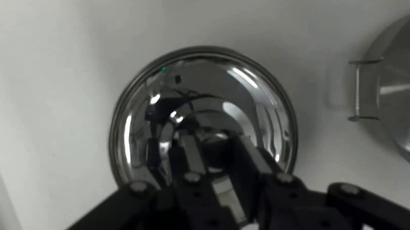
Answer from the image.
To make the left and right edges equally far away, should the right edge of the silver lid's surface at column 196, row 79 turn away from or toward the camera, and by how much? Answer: turn it toward the camera by 5 deg
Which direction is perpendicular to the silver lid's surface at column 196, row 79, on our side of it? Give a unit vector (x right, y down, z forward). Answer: [0.10, -0.04, -0.99]
